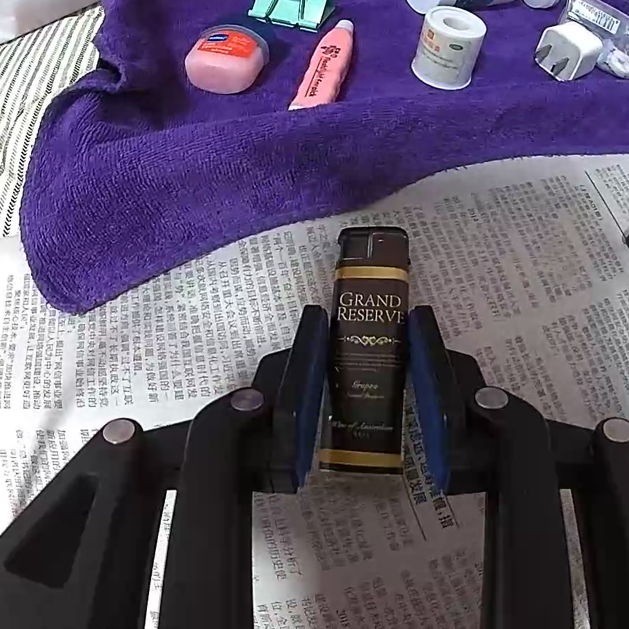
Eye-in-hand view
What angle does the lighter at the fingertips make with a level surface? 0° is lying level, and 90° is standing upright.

4°

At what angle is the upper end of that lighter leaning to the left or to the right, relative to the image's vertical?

to the right by 1°

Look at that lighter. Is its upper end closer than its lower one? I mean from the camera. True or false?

false

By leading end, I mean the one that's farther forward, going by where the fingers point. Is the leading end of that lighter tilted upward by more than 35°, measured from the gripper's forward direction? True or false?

true

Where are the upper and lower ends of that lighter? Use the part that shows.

(373, 225) and (367, 473)

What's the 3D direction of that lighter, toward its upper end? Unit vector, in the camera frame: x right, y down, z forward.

x=0.07, y=-0.96, z=0.28

